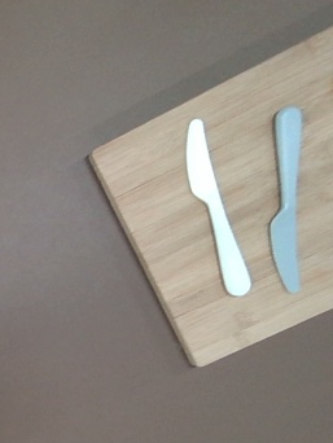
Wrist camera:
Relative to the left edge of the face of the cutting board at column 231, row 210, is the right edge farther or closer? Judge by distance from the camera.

farther

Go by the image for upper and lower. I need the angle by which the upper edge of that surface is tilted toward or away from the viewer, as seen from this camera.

8° away

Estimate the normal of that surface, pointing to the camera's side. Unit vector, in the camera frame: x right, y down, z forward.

(0.34, -0.12, -0.93)

